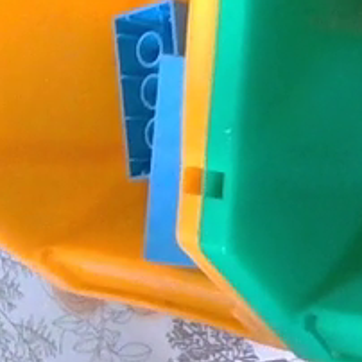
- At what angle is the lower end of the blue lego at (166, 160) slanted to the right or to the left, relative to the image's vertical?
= Left by 4 degrees.
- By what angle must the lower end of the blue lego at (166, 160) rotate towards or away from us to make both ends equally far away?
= Turn it towards us by 4 degrees.
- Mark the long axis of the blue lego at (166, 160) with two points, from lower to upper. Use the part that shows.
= (158, 266) and (173, 56)
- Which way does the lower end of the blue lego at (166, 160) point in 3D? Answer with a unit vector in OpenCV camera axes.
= x=-0.07, y=0.99, z=0.10
